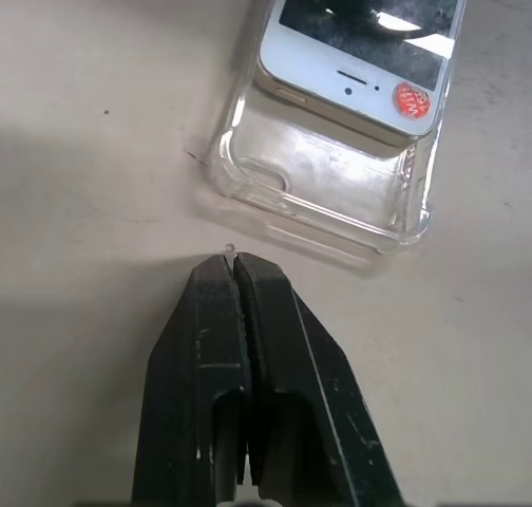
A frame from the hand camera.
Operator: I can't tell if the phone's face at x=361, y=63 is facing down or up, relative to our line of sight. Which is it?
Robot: up
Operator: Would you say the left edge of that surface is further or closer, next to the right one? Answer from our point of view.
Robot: closer
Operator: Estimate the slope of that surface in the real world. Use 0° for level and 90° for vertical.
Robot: 4°
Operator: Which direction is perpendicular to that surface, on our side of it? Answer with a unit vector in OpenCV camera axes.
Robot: [0.32, -0.17, -0.93]
